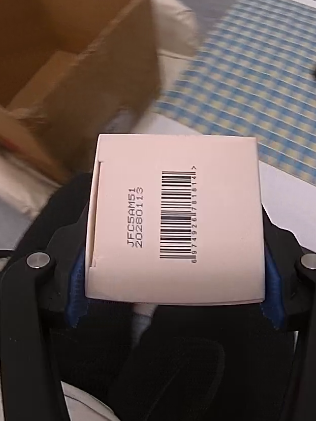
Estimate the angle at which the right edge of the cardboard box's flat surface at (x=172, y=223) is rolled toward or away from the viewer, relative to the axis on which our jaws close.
Toward by 1°.
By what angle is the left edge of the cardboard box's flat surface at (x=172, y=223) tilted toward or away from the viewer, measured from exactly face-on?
0°.
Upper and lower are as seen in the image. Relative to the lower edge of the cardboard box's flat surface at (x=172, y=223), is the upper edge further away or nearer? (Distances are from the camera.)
Further away.
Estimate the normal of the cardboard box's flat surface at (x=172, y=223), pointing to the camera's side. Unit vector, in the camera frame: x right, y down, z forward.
(-0.05, -0.21, -0.98)
